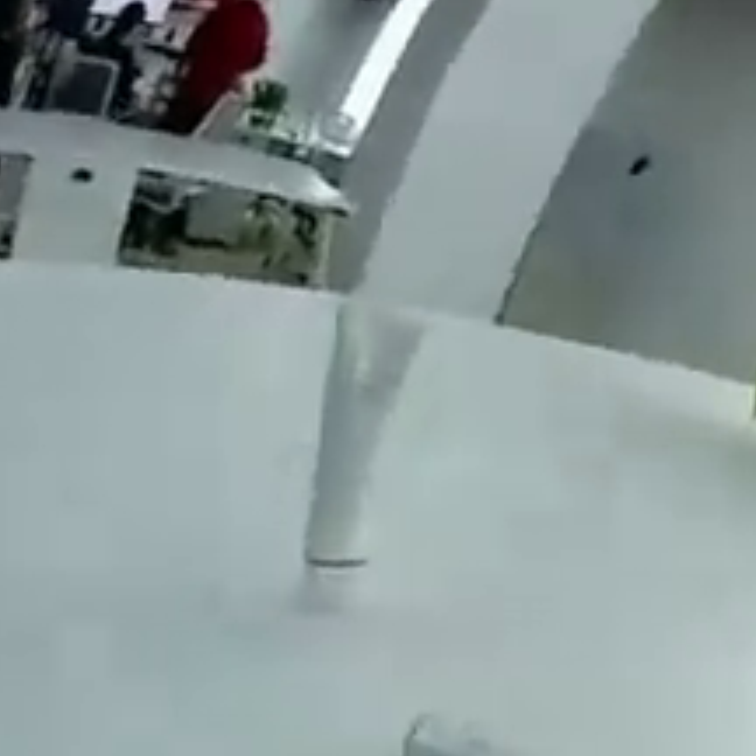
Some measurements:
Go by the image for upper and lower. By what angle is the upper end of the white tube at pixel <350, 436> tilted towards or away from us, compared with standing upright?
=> away by 3°
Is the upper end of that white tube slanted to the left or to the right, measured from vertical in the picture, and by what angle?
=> right by 12°
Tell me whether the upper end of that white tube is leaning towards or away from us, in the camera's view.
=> towards
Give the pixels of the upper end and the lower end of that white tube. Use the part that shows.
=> <384, 304> and <328, 570>
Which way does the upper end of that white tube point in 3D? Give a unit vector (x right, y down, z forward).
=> (0.23, -0.94, -0.25)
